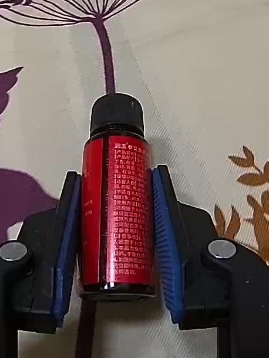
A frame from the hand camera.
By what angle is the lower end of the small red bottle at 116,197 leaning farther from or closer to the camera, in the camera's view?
27 degrees closer to the camera

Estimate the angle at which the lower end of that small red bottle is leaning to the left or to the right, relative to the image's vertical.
0 degrees

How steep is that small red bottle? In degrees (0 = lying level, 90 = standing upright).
1 degree

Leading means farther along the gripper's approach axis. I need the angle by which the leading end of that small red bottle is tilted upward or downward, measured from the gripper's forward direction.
33 degrees upward

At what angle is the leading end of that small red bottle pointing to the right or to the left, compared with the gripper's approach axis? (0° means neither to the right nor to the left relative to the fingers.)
1 degree to the right

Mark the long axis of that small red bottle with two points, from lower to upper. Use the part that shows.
115,300 and 117,93

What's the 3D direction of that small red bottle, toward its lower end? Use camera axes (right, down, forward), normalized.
x=0.02, y=0.88, z=-0.47

